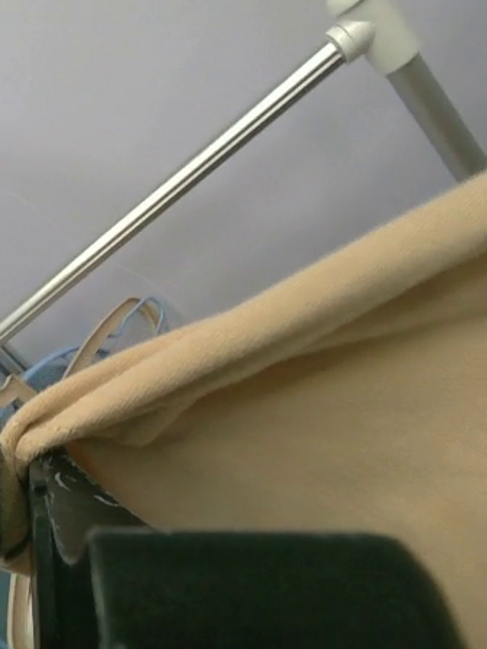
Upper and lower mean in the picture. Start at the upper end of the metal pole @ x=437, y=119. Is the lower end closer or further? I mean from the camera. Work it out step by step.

Ends: lower x=471, y=175; upper x=404, y=64
Axis, upper to lower (right, down, forward): x=0.55, y=0.67, z=0.51
Result: Further

